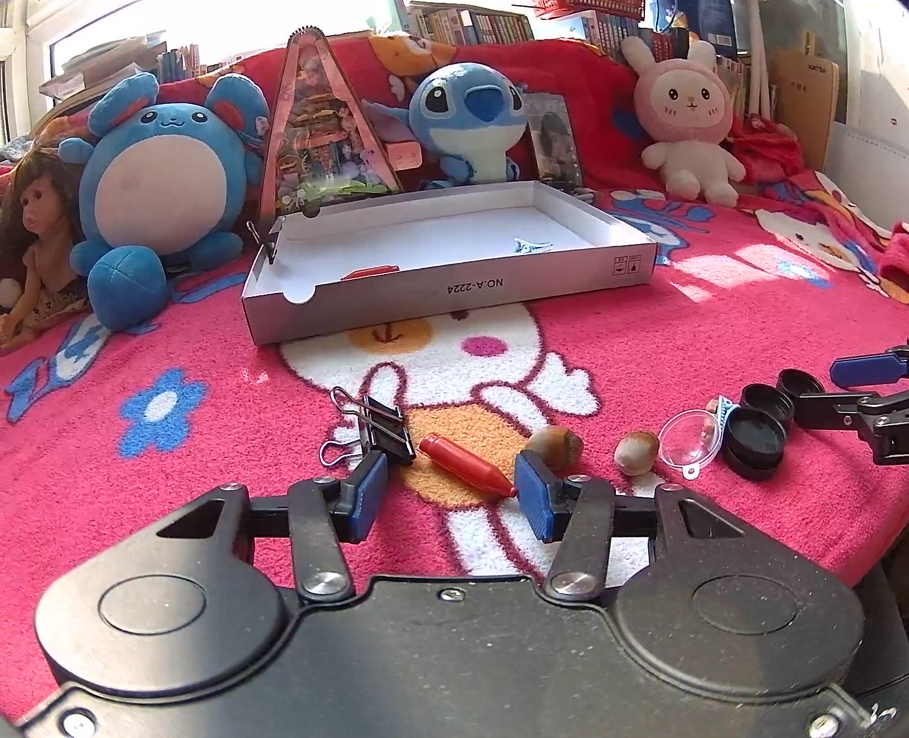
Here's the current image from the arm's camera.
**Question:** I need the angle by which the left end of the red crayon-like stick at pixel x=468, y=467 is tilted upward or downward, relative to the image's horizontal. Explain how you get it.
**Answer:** Ends: left x=422, y=439; right x=514, y=495
Result: 31 degrees up

